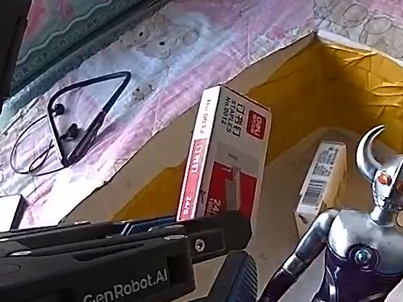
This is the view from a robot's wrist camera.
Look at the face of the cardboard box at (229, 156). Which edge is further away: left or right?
the right edge
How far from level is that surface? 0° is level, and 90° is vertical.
65 degrees
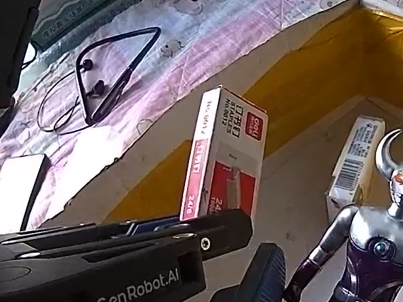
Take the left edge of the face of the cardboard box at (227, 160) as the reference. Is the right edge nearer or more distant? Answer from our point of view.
more distant
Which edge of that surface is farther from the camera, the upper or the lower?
the upper edge
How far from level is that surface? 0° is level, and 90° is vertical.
64 degrees
